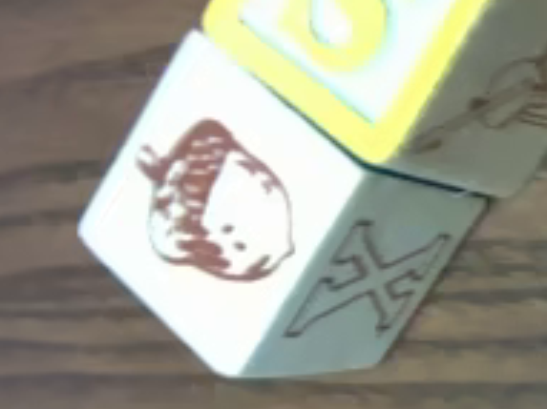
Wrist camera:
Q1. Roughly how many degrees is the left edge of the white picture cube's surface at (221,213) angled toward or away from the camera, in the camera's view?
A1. away by 42°

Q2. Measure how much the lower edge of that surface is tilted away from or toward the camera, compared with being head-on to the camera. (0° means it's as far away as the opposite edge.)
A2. toward by 6°

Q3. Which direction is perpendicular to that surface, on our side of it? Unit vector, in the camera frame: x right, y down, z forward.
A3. x=-0.64, y=-0.08, z=-0.76

